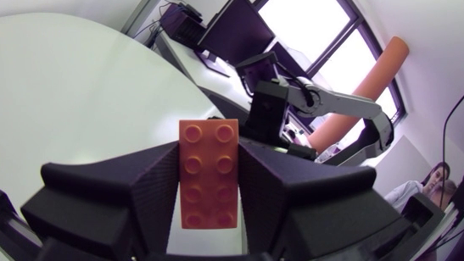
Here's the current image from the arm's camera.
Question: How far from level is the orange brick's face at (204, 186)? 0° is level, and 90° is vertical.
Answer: 70 degrees

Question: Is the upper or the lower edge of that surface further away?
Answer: Lower

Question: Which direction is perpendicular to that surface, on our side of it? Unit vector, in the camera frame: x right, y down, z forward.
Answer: [0.08, 0.13, -0.99]

